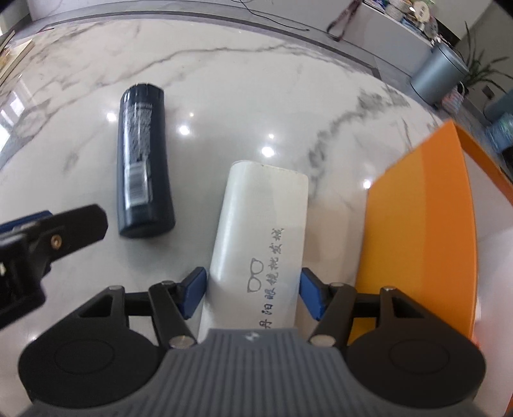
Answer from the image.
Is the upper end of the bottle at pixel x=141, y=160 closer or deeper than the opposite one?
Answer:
Deeper.
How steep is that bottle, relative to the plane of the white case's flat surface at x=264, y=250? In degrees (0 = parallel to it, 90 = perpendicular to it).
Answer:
0°.
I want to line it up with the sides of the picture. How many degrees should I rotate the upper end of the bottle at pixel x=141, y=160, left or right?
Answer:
0°.
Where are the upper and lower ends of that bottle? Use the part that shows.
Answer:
x=145, y=83 and x=145, y=237
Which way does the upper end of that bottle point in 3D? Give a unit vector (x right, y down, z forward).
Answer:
(-0.22, -0.92, 0.31)
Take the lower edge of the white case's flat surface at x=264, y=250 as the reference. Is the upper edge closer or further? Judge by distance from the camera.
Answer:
Further.
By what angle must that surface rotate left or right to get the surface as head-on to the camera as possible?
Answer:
Turn it left by 8°.
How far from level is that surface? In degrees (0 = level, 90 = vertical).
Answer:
6°.
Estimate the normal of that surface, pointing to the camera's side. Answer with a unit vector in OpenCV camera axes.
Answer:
(0.10, -0.34, -0.94)
